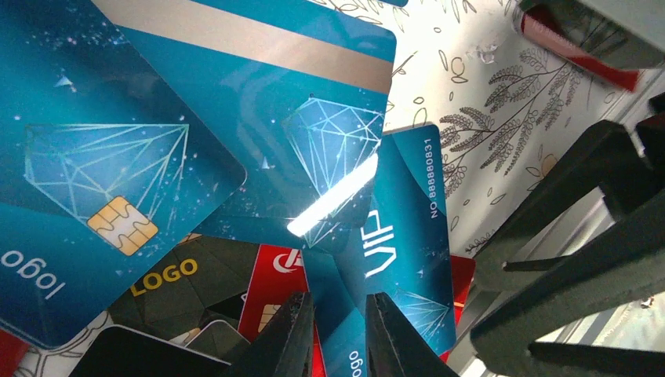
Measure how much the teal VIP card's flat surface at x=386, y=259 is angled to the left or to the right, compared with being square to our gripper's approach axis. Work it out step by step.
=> Normal (right, down, forward): x=0.46, y=0.15, z=-0.88
Fingers: x=0.02, y=-0.42, z=0.91
Result: 30 degrees right
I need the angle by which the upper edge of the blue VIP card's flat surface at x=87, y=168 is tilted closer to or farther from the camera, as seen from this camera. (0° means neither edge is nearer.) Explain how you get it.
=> Normal (right, down, forward): x=0.42, y=0.12, z=-0.90
Result: 4 degrees closer
